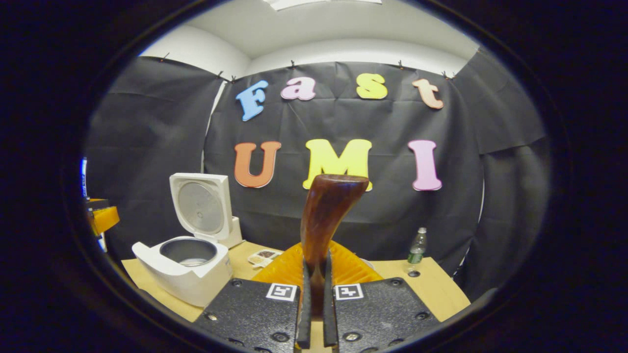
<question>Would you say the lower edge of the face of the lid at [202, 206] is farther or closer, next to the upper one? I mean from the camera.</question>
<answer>Farther.</answer>
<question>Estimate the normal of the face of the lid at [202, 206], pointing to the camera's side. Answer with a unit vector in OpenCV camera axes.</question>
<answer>x=0.05, y=0.08, z=-1.00</answer>
